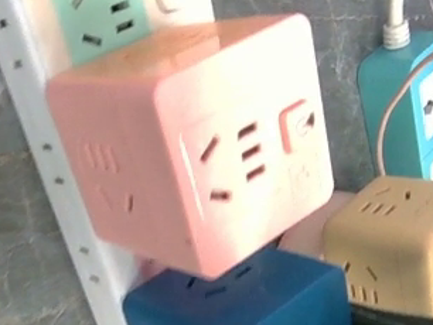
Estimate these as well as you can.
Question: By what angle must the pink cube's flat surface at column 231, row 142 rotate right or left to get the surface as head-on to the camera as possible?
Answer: Turn it 43 degrees left

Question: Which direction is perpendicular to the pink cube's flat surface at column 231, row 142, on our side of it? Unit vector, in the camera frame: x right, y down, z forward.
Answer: [0.66, 0.10, -0.74]

